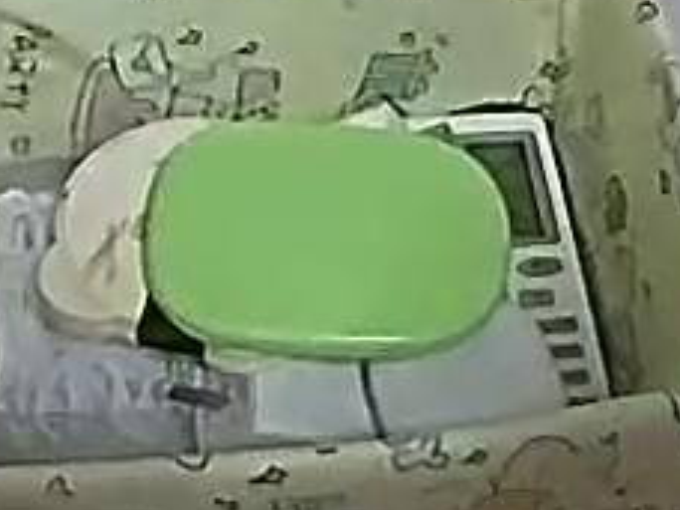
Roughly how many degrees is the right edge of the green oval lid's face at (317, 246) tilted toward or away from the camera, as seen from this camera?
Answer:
Away by 5 degrees.
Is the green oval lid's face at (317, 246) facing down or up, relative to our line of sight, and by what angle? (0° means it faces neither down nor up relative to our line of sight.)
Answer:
Up by 36 degrees.
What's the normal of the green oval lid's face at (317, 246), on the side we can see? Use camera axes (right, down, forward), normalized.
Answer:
[0.08, -0.58, -0.81]
